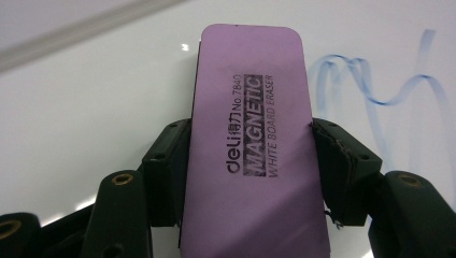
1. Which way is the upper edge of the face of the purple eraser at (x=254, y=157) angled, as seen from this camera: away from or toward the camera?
Away.
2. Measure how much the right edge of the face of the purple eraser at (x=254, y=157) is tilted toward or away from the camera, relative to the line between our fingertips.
Away by 3 deg.
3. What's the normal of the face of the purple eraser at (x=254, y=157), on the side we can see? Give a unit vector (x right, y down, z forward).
[0.05, -0.34, -0.94]
